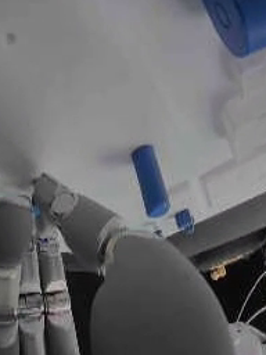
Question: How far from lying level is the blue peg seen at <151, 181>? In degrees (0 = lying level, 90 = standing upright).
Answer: 87°.

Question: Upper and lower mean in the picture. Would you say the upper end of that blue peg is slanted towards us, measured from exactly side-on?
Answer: No.

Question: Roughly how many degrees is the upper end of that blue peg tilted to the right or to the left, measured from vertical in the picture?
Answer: 17° left.

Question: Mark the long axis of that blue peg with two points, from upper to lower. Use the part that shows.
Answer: <140, 146> and <161, 216>

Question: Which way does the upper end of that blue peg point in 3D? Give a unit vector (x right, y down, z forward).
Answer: [-0.27, -0.81, 0.52]

